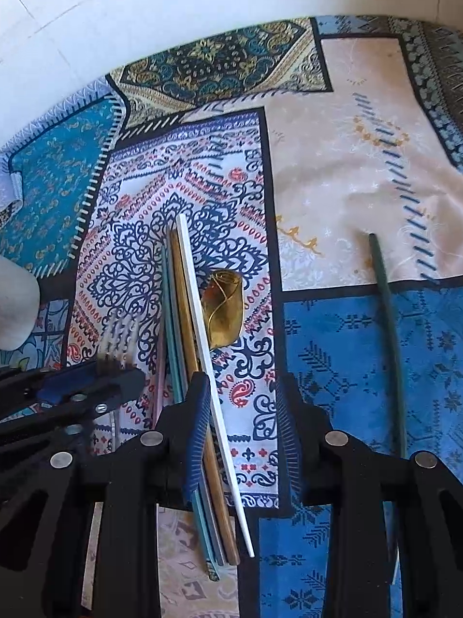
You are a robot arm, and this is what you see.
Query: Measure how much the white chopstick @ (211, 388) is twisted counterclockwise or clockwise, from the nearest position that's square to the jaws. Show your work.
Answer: Ends: upper (180, 213); lower (252, 557)
Axis, lower to upper (right, down, forward): (-0.20, -0.94, 0.26)
Fingers: (0.02, -0.26, 0.97)
Result: 14° counterclockwise
